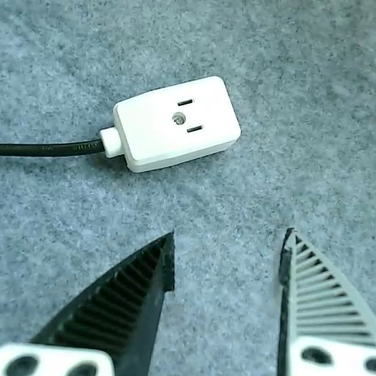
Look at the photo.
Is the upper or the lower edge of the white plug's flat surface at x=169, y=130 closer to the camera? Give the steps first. Normal (right, down, forward): [0.15, -0.20, -0.97]
Result: Lower
